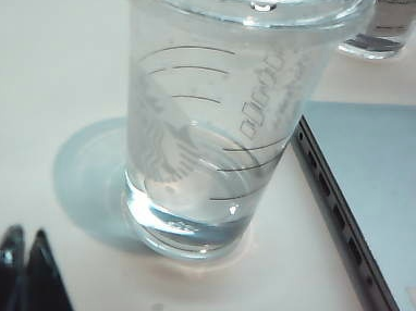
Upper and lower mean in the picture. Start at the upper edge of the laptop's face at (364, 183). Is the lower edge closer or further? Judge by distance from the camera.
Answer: closer
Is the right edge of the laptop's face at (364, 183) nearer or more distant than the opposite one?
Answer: more distant
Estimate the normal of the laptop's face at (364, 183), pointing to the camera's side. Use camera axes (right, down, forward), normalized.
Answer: (0.18, -0.71, -0.68)
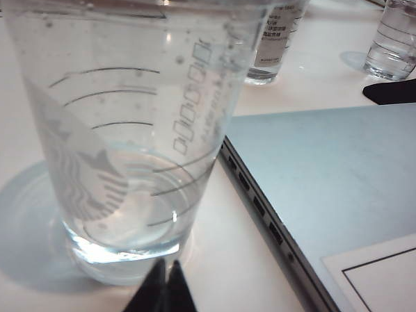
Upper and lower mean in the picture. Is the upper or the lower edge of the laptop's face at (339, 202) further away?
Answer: upper
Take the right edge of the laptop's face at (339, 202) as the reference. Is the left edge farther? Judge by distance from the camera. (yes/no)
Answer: no
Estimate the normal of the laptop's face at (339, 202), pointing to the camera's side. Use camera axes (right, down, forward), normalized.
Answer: (0.16, -0.76, -0.63)
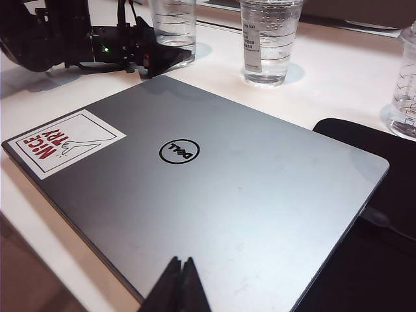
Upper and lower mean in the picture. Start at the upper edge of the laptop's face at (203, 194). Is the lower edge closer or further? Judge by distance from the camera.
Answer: closer
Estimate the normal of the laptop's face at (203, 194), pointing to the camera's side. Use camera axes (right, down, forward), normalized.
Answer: (-0.05, -0.78, -0.63)
